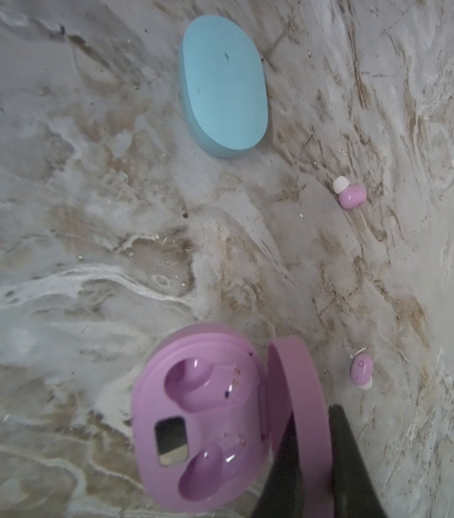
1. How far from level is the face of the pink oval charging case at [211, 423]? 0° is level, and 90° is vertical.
7°
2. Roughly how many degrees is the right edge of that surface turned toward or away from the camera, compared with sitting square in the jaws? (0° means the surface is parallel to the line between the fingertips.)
28° away from the camera
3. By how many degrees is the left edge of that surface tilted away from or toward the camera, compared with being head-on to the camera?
12° toward the camera
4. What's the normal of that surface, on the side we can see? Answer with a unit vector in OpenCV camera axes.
(0.20, -0.01, -0.98)
